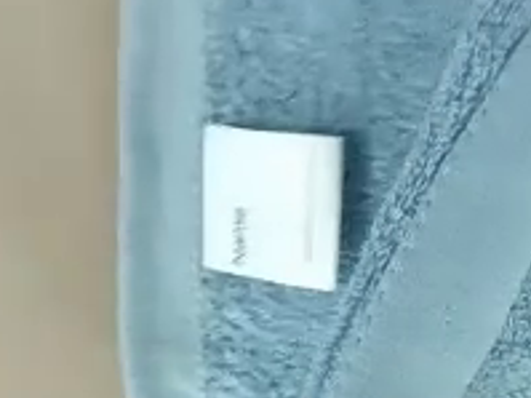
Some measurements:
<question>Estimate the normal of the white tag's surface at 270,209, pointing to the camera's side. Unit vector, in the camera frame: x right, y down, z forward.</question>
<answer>x=-0.27, y=0.29, z=-0.92</answer>
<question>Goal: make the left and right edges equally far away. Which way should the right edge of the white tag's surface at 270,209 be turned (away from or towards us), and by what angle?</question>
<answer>Turn it 16 deg away from us</answer>
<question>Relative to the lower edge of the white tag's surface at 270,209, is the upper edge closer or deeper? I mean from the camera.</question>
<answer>Closer</answer>
